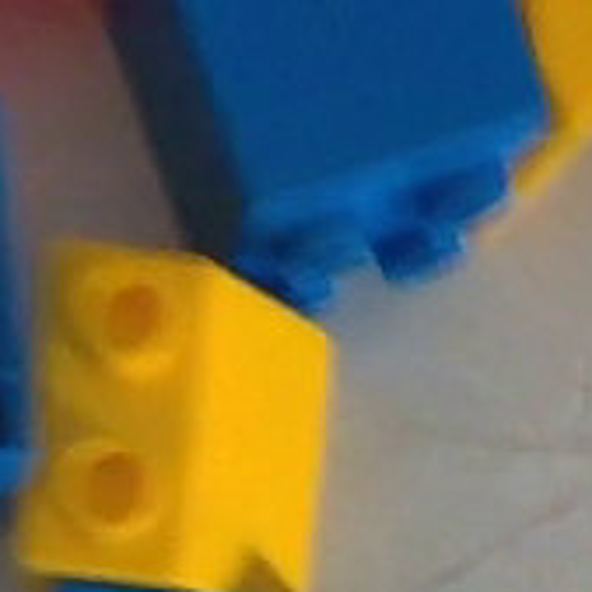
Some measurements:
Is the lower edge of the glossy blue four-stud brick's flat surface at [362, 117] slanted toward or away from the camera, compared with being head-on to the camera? toward
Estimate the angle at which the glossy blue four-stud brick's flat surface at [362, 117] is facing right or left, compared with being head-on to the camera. 14° right
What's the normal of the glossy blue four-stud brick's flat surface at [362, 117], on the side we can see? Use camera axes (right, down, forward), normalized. x=0.18, y=-0.29, z=-0.94
